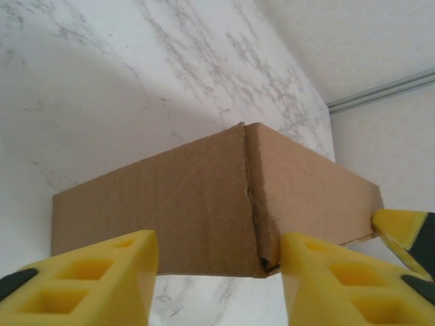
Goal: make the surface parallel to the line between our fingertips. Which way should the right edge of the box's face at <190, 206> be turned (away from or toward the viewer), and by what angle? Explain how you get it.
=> Normal (right, down, forward): (-0.59, -0.15, -0.80)
Line between the fingertips: (1.00, 0.01, -0.01)
Result: Turn it 35° away from the viewer
